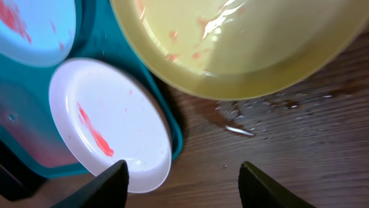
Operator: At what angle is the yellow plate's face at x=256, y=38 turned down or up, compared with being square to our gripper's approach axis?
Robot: Down by 4°.
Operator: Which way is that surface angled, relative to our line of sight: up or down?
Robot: Down.
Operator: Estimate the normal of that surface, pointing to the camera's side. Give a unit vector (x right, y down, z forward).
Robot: [-0.31, 0.46, -0.83]
